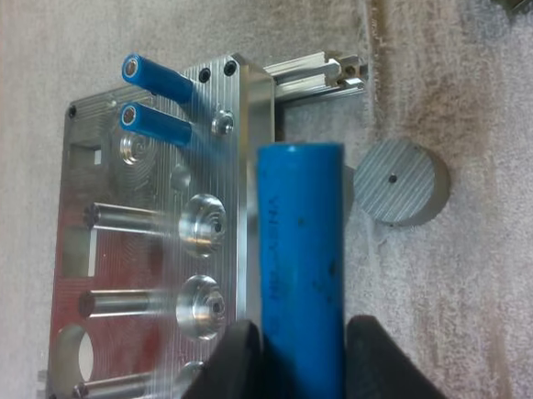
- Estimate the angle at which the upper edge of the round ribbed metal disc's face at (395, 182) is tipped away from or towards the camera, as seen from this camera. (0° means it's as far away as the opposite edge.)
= 9° away from the camera
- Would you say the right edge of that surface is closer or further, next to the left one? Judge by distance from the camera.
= closer
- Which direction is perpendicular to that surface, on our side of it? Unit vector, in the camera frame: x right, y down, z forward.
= x=-0.57, y=-0.11, z=-0.81
